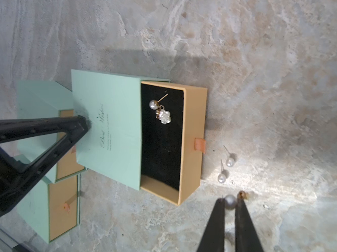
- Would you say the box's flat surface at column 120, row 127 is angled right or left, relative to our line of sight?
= left
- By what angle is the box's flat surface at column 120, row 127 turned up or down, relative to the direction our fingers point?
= 19 degrees up
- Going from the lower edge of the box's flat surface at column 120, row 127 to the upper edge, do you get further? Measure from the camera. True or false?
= false
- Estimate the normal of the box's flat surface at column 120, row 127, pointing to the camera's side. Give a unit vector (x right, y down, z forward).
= [-0.66, 0.18, -0.73]
